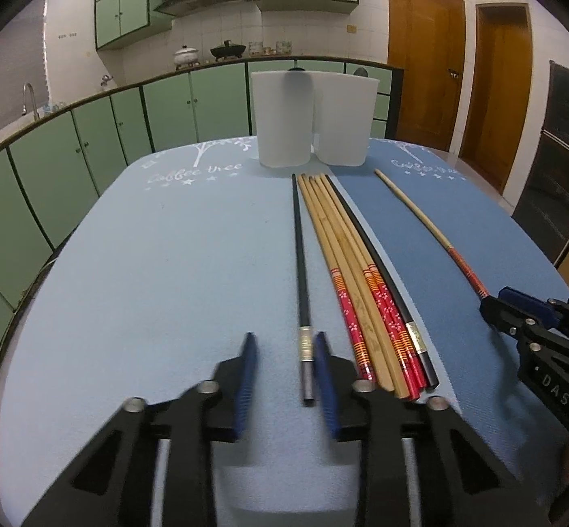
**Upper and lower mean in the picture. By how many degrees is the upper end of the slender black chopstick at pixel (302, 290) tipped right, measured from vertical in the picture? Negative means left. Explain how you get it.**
Ends: upper (293, 174); lower (309, 406)
Result: -4

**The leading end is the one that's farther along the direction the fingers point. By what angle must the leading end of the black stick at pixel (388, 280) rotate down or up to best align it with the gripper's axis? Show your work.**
Ends: upper (327, 178); lower (436, 387)
Axis, lower to upper (right, down, forward): [-0.13, -0.68, 0.72]
Fingers: [-0.01, -0.22, 0.98]
Result: turn it down by 31 deg

